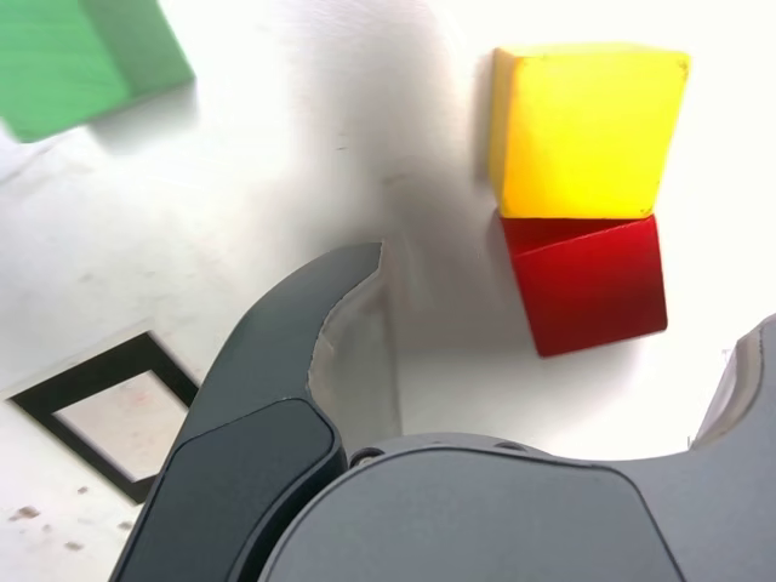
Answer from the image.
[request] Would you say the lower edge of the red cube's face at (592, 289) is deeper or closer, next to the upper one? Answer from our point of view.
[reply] deeper
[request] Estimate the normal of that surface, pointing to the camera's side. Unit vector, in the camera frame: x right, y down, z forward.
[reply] [-0.10, 0.45, -0.89]
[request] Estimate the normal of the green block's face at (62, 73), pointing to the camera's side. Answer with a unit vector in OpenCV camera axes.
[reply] [-0.05, 0.49, -0.87]
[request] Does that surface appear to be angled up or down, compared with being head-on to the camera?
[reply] down
